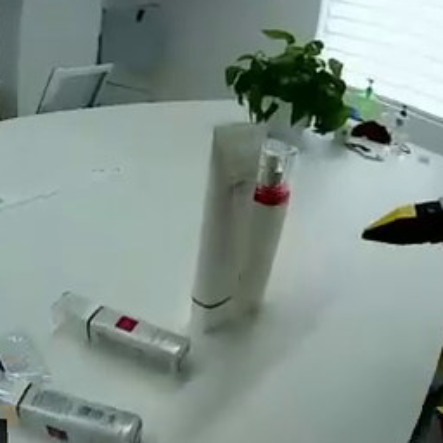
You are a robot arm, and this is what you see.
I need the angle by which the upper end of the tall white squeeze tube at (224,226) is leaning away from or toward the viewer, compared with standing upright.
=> 2° away
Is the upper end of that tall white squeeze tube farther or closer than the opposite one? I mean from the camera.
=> Closer
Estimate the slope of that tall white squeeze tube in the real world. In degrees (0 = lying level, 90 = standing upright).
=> 88°
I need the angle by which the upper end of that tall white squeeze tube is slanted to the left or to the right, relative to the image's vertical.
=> 9° right
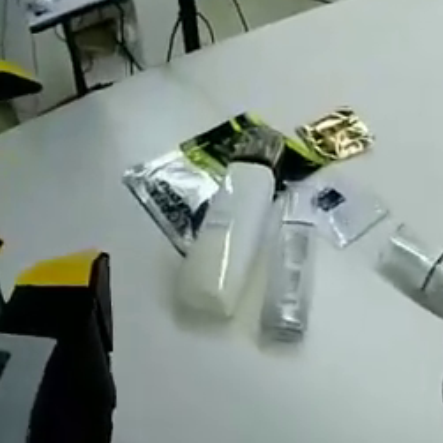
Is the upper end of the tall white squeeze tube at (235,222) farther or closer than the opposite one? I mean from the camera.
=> Farther
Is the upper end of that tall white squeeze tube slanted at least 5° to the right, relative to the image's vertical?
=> Yes
